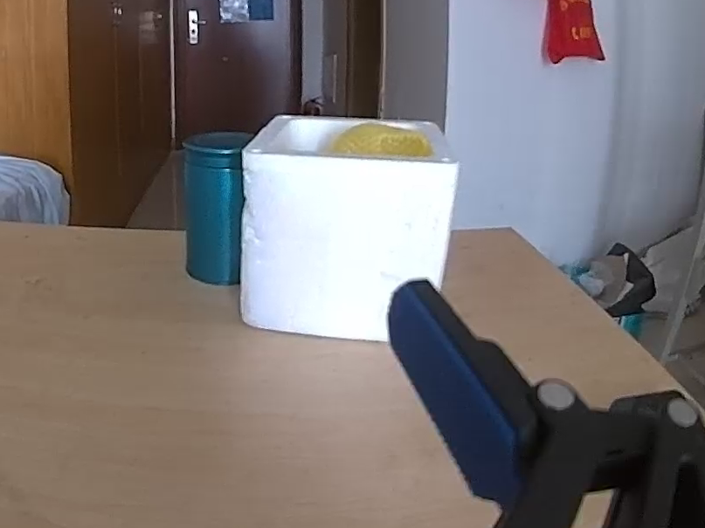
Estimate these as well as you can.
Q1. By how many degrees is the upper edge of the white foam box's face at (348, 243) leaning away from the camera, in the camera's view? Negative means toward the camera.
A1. -23

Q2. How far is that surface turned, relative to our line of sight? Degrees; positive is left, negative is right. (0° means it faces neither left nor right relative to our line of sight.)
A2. -1

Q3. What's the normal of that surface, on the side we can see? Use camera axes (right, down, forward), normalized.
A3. x=0.03, y=0.42, z=-0.91

